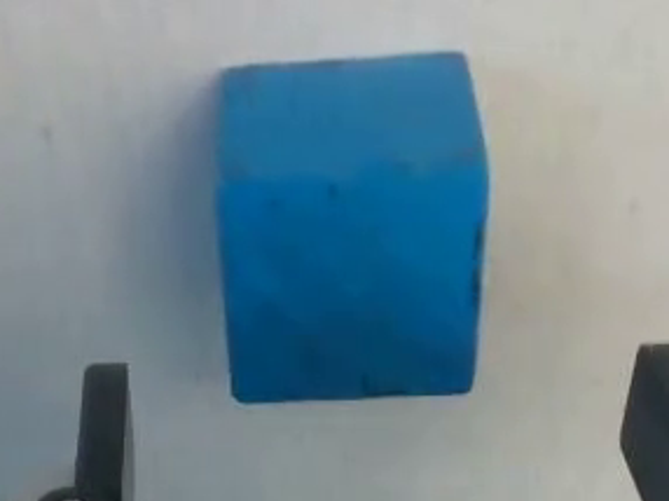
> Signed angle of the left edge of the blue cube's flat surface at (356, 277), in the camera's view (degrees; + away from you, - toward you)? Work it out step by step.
Normal (right, down, forward): [0.01, 0.48, -0.88]
Result: -1
